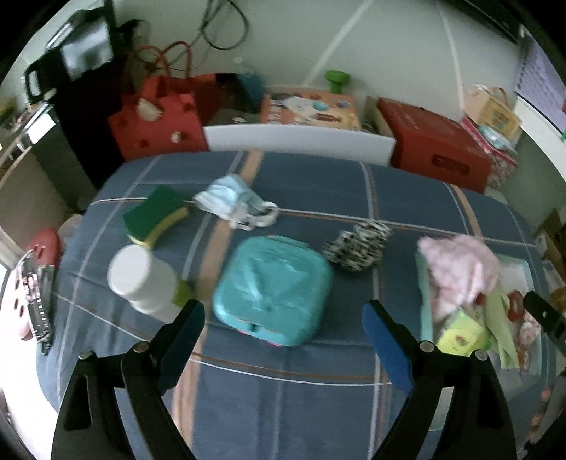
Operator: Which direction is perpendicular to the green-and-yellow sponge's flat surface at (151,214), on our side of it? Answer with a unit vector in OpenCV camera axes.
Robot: [0.12, -0.56, -0.82]
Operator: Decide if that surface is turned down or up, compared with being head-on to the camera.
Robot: Up
